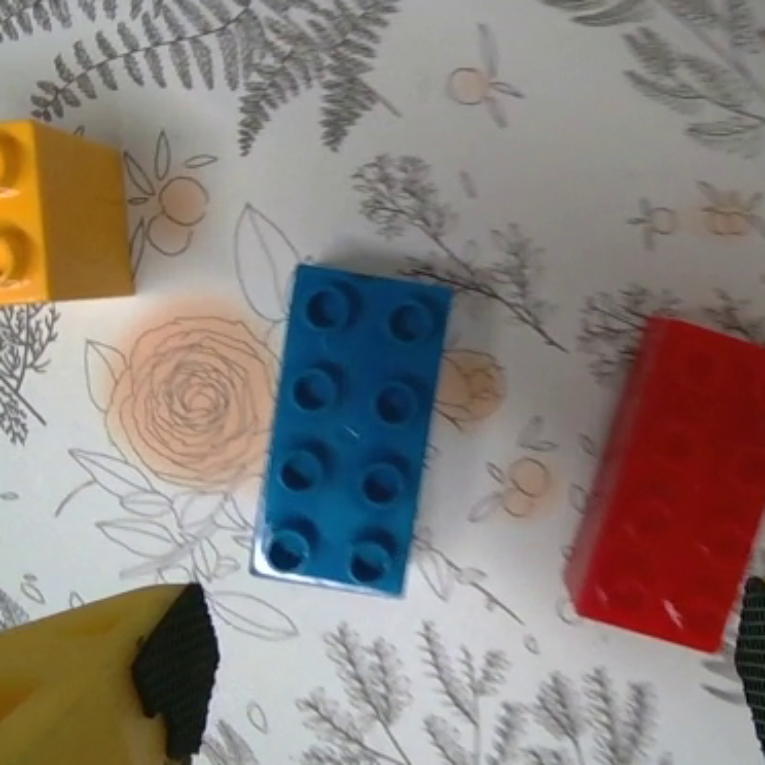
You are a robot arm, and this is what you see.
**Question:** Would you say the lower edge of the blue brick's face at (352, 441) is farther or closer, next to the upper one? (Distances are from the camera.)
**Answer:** Farther.

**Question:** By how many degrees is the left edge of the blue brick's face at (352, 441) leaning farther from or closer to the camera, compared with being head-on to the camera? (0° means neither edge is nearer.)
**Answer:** 5 degrees farther from the camera.

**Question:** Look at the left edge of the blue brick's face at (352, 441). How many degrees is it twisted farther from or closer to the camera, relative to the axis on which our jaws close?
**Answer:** 3 degrees closer to the camera.

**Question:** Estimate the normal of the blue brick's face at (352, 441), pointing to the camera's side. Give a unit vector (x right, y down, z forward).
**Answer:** x=-0.05, y=0.14, z=-0.99

